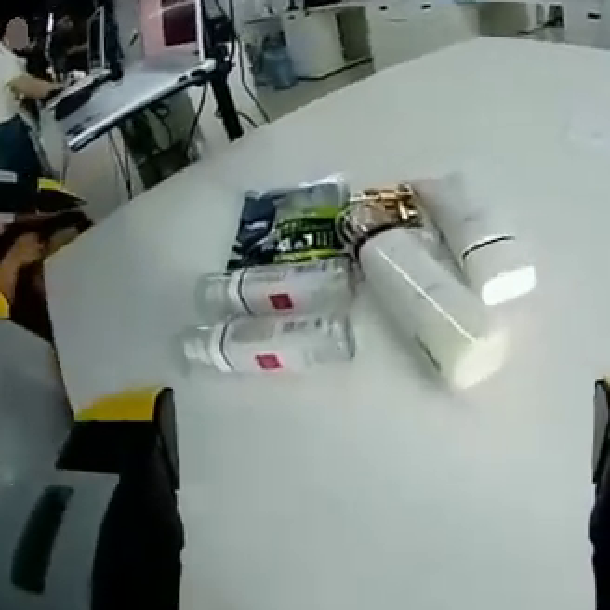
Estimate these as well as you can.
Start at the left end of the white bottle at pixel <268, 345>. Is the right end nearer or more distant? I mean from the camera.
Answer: Nearer.
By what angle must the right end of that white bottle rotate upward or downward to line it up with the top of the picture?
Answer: Turn it down by 2 deg.
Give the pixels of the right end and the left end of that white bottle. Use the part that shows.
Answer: <352, 339> and <183, 346>
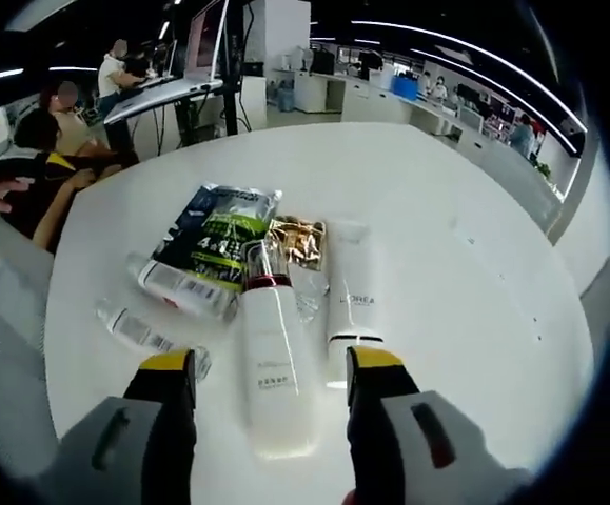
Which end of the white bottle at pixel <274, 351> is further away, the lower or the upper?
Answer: Upper.
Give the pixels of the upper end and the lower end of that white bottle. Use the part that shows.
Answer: <264, 241> and <285, 457>
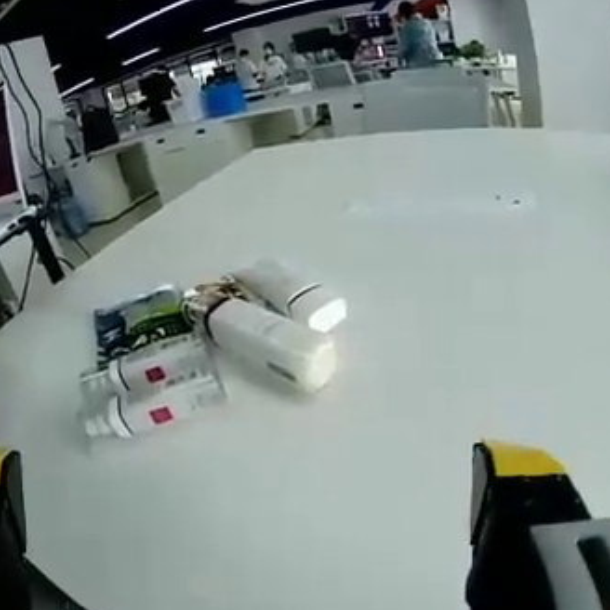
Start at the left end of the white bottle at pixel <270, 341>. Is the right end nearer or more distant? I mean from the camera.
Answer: Nearer.
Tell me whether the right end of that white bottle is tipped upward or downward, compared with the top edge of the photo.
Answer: Down.
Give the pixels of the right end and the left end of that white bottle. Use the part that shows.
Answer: <333, 373> and <207, 309>
